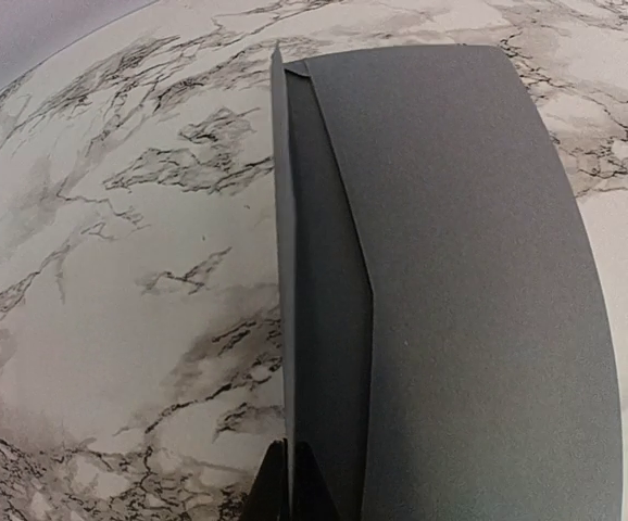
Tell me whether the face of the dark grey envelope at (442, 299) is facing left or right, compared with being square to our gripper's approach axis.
left

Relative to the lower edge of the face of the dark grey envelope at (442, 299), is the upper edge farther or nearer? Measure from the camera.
farther

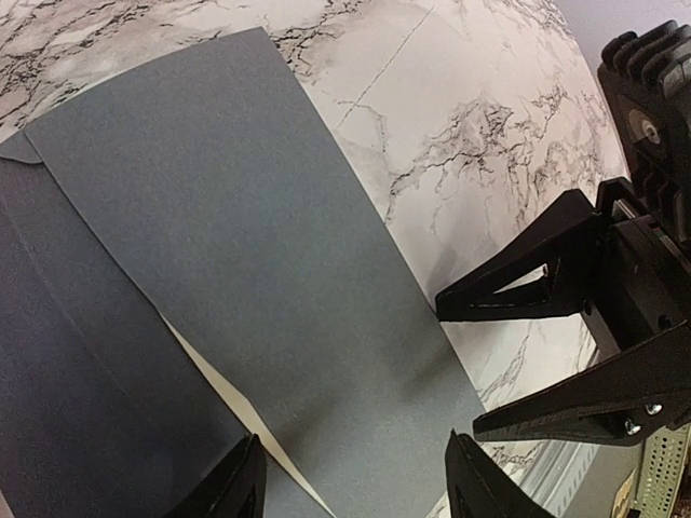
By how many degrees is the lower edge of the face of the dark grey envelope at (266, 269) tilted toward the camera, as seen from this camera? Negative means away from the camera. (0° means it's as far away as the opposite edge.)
5

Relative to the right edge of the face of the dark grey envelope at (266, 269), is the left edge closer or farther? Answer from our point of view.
closer

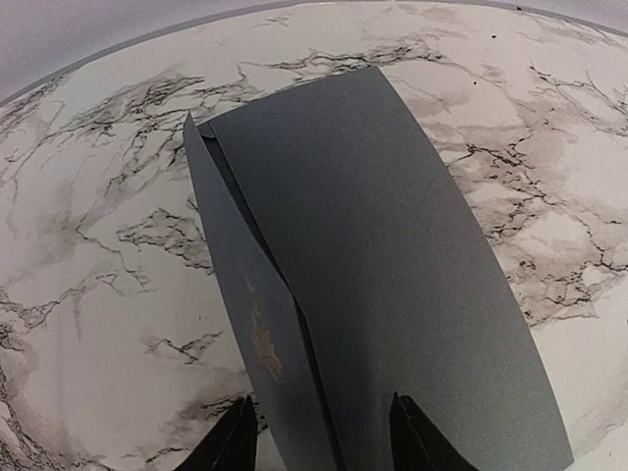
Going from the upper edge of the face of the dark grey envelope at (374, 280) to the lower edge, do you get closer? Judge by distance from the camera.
yes

